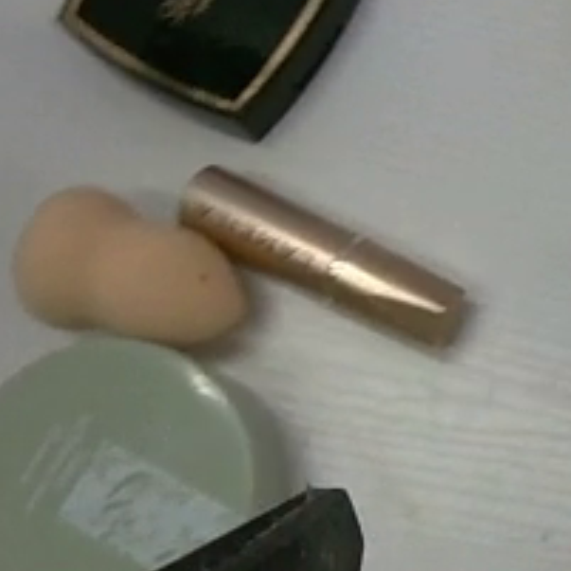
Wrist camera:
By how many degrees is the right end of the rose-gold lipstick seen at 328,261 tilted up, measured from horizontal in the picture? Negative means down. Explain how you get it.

Ends: right 462,326; left 184,191
Result: -26

